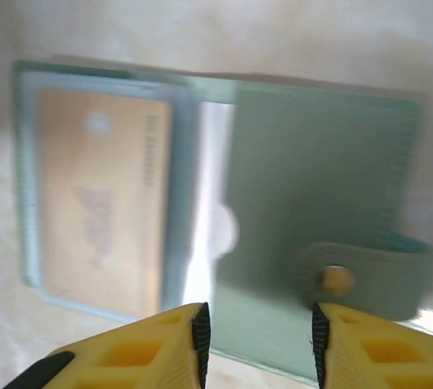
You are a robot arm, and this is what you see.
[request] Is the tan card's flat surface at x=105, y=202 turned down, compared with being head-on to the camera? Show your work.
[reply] Normal (right, down, forward): [-0.42, 0.18, -0.89]
Result: yes
